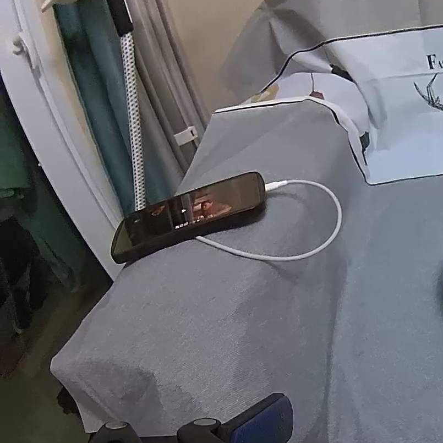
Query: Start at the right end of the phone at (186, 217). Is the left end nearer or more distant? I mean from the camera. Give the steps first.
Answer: Ends: left (108, 247); right (266, 191)
Axis, right to left (right, down, forward): [-0.95, 0.28, 0.16]
Result: more distant
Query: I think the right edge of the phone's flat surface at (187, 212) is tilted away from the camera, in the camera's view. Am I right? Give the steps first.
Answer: Normal (right, down, forward): [-0.33, -0.80, -0.51]
Result: nope
